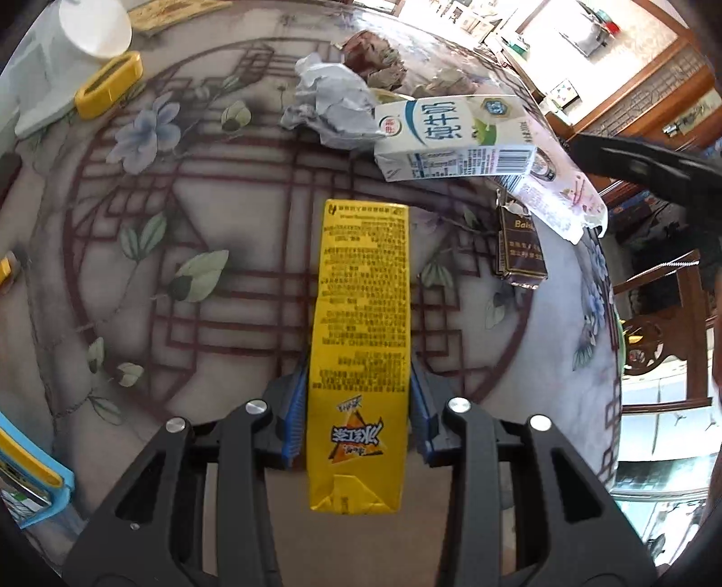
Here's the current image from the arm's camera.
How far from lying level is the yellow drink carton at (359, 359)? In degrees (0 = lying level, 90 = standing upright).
2 degrees.
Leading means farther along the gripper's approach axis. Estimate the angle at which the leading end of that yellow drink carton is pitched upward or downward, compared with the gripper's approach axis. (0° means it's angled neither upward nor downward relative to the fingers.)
59 degrees up.
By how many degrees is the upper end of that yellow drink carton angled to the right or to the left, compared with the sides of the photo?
2 degrees right.
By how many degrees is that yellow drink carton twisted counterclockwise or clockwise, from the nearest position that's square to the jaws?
2 degrees CW.
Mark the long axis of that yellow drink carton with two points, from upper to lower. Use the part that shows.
(364, 199) and (354, 515)
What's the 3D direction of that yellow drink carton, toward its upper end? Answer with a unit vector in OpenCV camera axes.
(0.03, -0.97, 0.24)
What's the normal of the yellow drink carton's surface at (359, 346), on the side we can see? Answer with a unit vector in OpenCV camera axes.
(-0.03, -0.25, -0.97)
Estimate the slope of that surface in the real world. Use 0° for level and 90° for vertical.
20 degrees.
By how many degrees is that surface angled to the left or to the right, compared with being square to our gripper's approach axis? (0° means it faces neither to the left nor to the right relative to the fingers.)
3 degrees left.
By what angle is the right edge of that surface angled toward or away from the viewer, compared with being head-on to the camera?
2 degrees toward.
